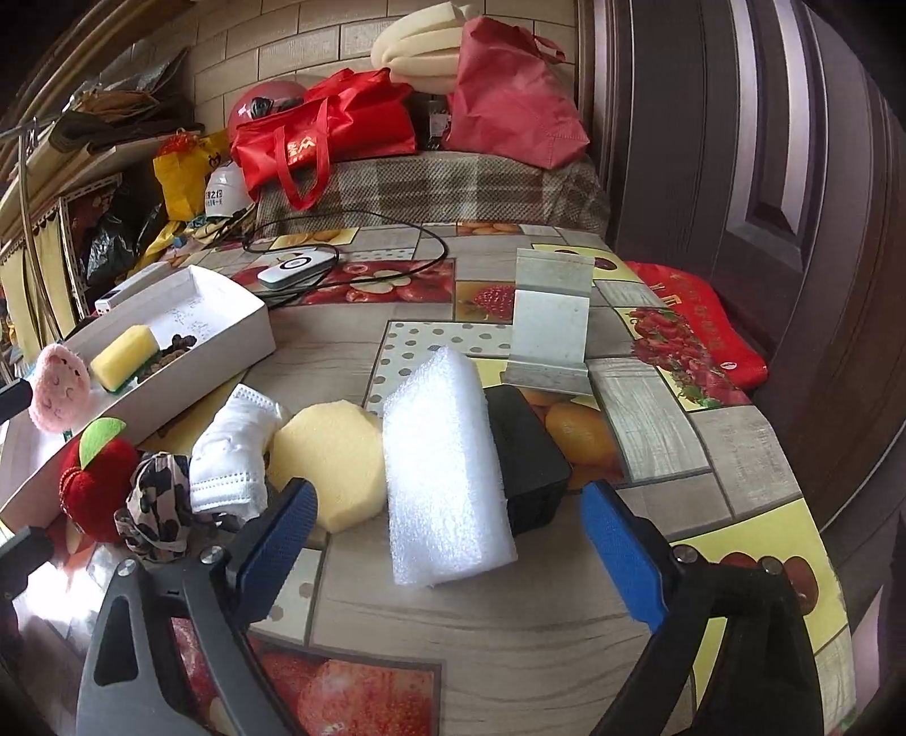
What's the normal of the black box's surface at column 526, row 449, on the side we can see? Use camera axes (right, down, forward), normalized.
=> (0.01, -0.79, -0.61)
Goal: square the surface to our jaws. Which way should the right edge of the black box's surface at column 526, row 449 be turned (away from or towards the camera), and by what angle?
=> 0°
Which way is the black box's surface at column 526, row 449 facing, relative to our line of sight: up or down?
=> up
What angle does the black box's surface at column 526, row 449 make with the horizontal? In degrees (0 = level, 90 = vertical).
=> 1°
